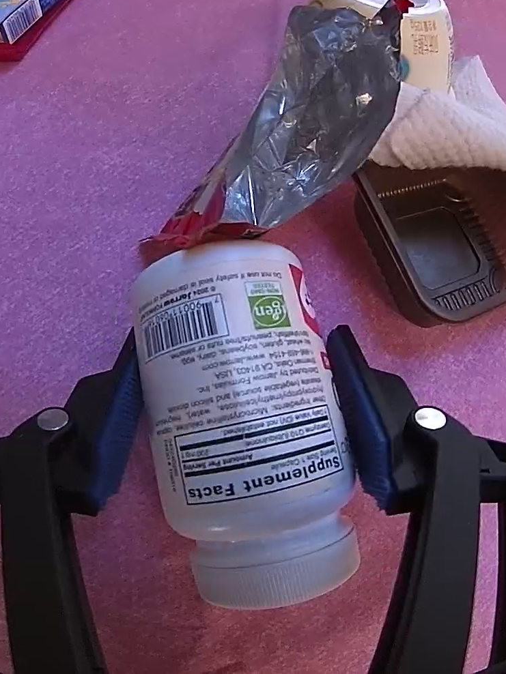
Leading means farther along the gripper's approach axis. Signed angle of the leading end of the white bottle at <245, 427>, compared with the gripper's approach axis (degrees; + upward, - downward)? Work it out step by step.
Ends: upper <215, 243>; lower <276, 607>
Axis, lower to upper (right, down, forward): x=-0.17, y=-0.96, z=0.22
Fingers: x=-0.05, y=-0.48, z=0.87
Result: 47
